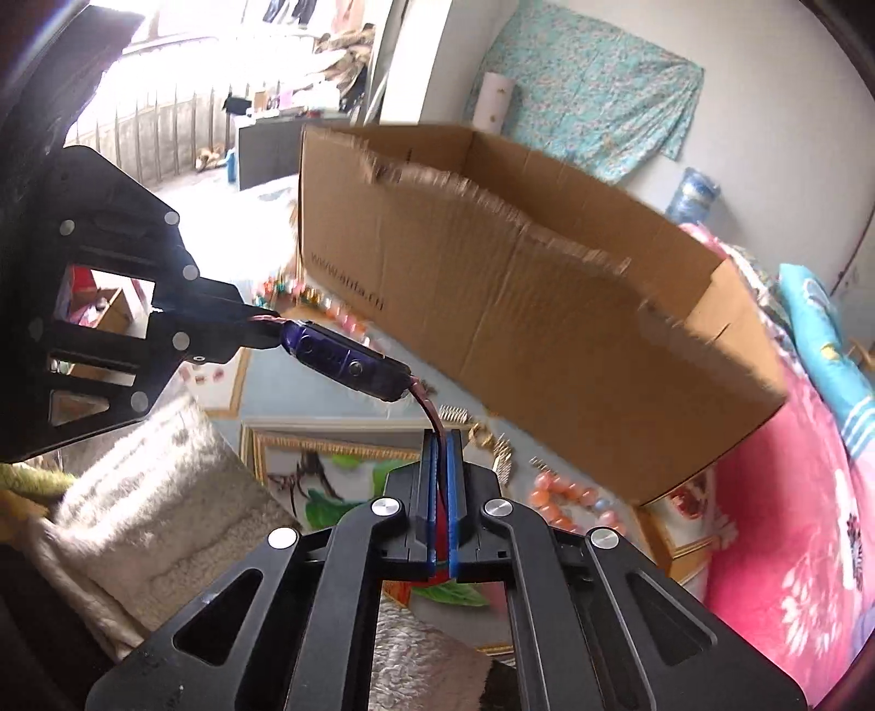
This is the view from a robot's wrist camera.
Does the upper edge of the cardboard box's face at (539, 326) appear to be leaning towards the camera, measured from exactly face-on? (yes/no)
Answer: Yes
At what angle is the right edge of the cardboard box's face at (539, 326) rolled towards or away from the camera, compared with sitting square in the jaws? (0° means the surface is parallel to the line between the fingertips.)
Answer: Towards the camera by 32 deg
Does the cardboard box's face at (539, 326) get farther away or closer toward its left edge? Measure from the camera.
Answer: Farther away
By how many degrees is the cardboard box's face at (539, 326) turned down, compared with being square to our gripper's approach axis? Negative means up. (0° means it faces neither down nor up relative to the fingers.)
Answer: 24
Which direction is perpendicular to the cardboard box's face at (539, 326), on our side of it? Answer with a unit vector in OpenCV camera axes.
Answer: x=-0.55, y=0.53, z=-0.65
